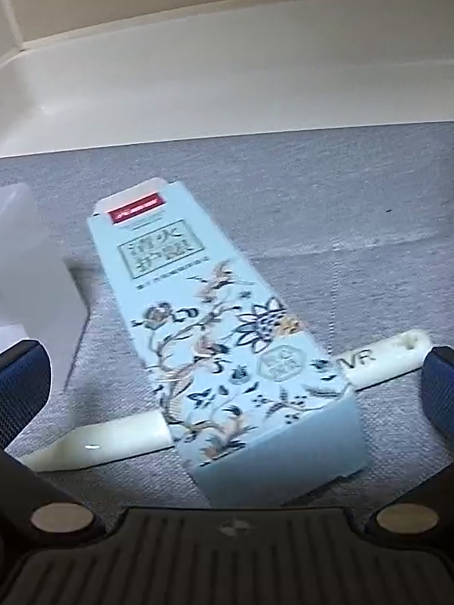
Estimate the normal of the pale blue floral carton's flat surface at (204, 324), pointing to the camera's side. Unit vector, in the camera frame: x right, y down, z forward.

x=-0.26, y=-0.77, z=-0.58

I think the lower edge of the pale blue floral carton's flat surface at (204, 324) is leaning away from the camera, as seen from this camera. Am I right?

no

